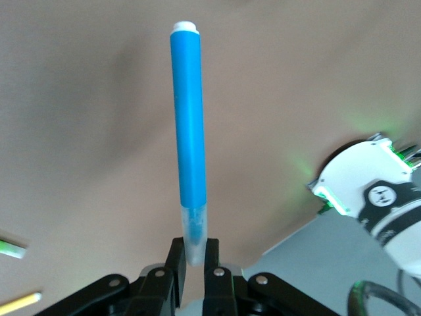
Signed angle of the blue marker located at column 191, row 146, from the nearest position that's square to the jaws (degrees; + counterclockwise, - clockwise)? 0
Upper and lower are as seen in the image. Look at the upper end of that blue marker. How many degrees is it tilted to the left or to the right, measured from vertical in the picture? 2° left
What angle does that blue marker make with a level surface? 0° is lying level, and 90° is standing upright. 28°
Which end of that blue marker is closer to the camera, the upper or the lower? upper
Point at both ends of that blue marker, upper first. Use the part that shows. column 186, row 21 and column 195, row 265
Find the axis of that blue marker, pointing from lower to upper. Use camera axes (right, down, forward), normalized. (-0.02, -0.97, -0.25)
